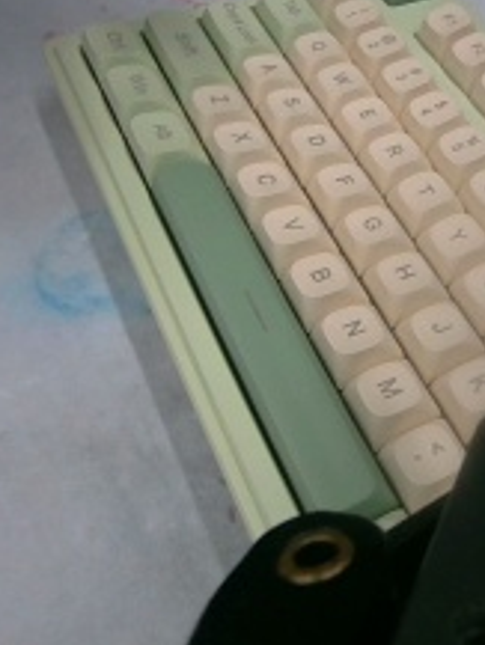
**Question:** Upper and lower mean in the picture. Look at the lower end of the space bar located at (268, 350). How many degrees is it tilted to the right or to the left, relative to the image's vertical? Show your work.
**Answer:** Ends: lower (359, 528); upper (171, 158)
Result: 27 degrees to the right

